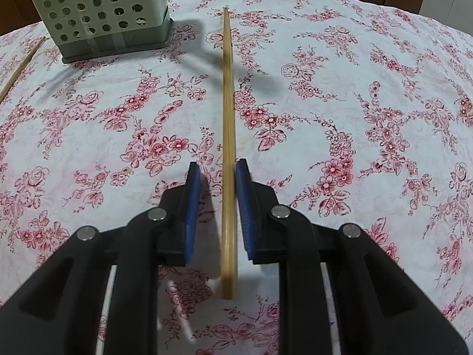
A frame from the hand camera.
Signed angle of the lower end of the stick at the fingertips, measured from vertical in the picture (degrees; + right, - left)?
0
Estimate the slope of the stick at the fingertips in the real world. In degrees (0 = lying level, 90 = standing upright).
1 deg
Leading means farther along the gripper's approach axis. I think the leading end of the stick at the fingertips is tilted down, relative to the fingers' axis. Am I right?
No
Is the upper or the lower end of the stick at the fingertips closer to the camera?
Lower
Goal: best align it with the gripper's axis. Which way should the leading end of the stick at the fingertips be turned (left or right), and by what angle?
Turn it 1 deg left
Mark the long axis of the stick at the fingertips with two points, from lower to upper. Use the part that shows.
(227,299) and (226,7)
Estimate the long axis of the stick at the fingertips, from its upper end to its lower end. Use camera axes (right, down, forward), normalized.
x=0.02, y=0.91, z=-0.41
